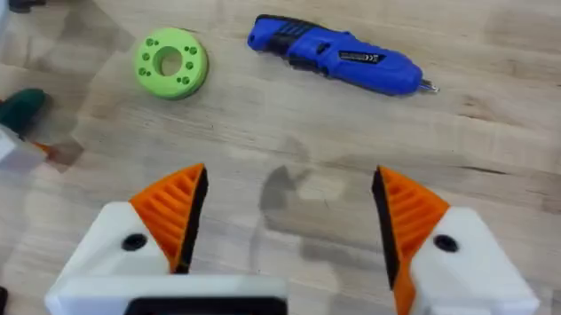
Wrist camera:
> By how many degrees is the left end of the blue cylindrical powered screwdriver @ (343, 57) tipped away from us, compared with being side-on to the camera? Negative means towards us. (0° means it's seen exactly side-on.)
5
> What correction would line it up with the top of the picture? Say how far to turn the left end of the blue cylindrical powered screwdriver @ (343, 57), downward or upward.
turn it 20° down
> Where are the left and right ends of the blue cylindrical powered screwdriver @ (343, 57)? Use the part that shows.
(252, 24) and (437, 91)
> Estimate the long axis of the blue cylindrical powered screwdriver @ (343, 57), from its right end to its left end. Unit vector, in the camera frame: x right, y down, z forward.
x=-0.91, y=-0.39, z=0.15
